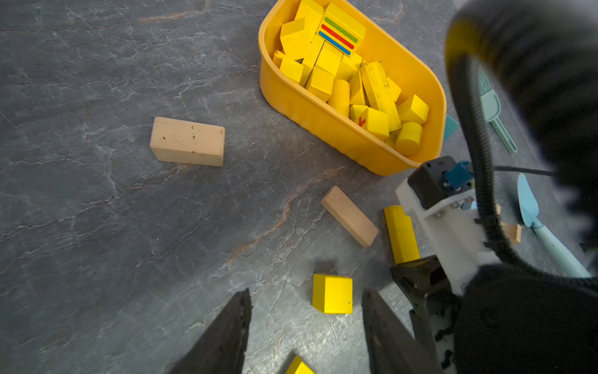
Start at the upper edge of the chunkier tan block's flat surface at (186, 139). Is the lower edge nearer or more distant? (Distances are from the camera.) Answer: Nearer
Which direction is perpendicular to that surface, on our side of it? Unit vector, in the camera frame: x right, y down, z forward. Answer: x=0.32, y=-0.26, z=-0.91
